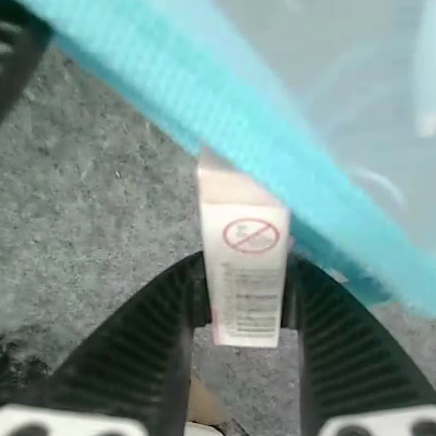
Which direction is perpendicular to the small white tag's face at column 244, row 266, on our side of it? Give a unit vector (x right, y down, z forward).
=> x=-0.12, y=0.71, z=-0.69
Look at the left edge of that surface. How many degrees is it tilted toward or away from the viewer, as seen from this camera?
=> 7 degrees away.
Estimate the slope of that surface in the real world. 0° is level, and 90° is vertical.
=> 14 degrees.
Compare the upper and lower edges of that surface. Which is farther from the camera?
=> Lower.
